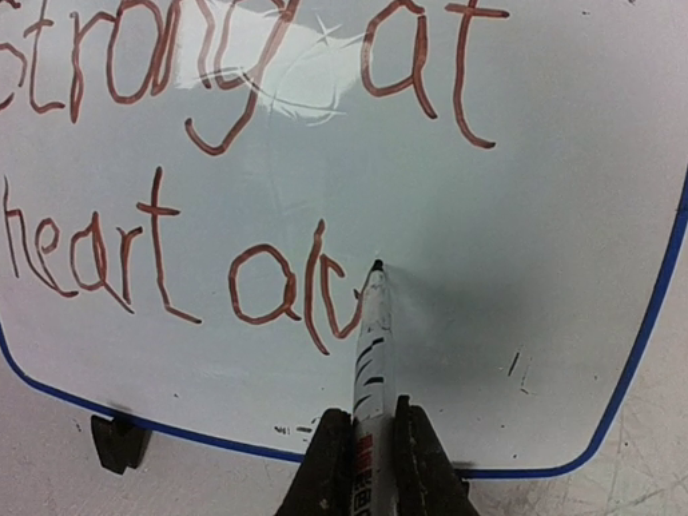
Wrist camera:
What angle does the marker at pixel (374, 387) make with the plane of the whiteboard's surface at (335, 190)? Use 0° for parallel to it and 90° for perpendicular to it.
85 deg
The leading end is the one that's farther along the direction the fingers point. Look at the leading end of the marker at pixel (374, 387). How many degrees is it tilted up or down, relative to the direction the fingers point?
Down by 5 deg
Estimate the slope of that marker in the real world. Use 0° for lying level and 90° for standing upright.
27 deg
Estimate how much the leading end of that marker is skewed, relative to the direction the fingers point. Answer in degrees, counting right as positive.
1
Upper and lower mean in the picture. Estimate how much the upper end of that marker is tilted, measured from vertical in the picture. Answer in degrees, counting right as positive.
1
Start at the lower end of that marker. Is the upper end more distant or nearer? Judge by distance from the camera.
More distant
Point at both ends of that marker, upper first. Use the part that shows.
(376, 259) and (372, 515)
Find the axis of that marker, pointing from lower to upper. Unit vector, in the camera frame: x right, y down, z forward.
(0.07, -0.48, 0.87)
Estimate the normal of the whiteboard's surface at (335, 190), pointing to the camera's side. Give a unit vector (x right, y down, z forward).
(-0.13, 0.41, -0.90)
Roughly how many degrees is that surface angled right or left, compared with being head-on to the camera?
Left by 9 deg
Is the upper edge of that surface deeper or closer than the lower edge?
Closer
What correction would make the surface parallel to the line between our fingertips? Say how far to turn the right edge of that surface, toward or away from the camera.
Turn it away from the camera by 5 deg
